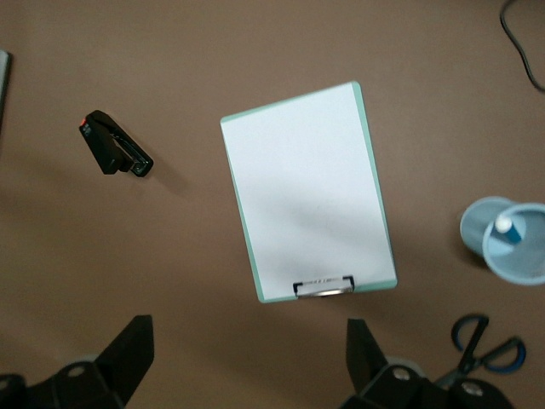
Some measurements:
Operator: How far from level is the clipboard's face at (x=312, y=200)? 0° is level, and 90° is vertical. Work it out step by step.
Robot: Normal (right, down, forward): (-0.25, 0.10, -0.96)
Up: (-0.25, 0.10, -0.96)
Result: 0°
